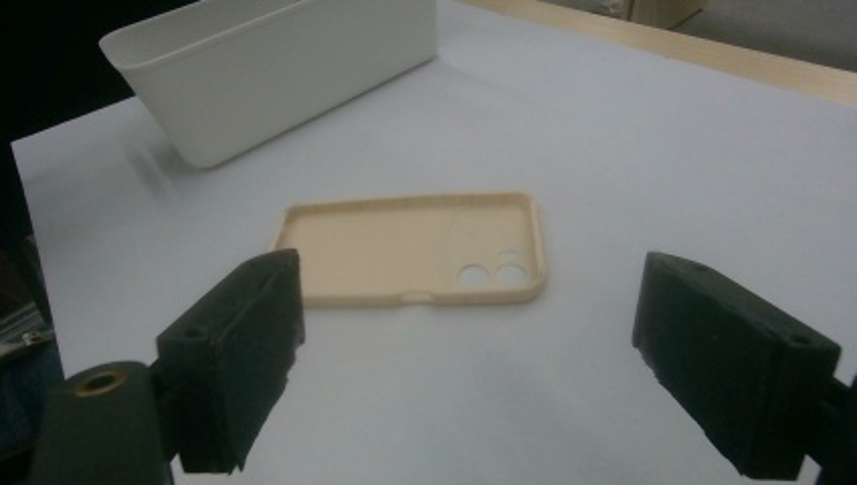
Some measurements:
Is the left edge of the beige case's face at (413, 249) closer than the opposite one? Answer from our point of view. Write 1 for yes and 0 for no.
0

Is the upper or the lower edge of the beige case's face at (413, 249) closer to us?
lower

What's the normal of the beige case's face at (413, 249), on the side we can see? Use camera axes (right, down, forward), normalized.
x=-0.13, y=-0.67, z=-0.73

